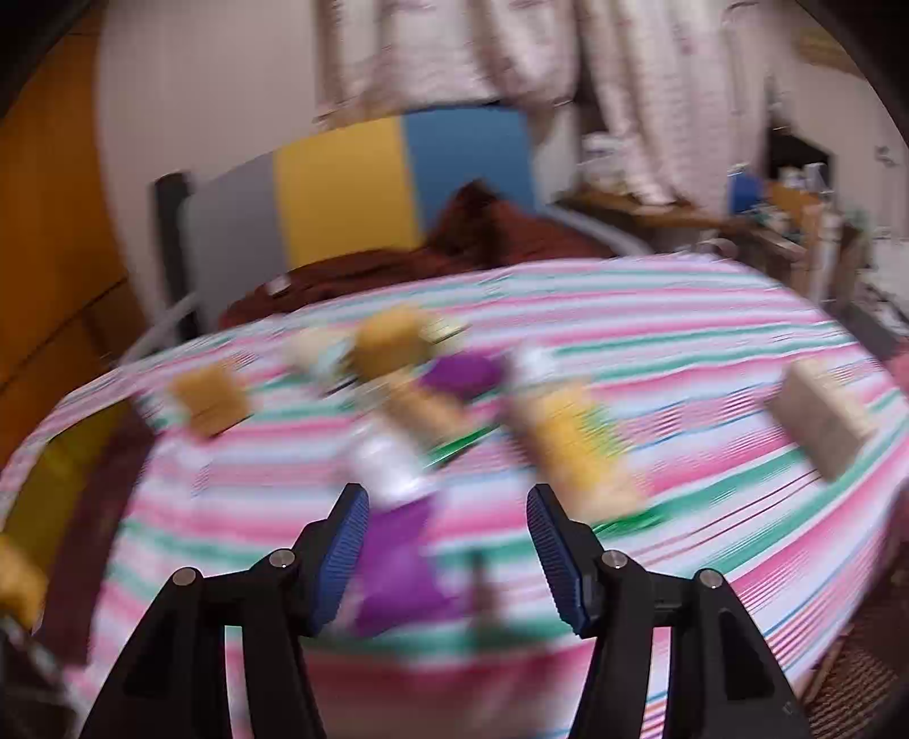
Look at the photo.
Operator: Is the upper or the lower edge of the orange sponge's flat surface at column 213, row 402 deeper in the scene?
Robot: lower
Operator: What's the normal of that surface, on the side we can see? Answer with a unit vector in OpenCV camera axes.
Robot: x=0.38, y=0.34, z=-0.86
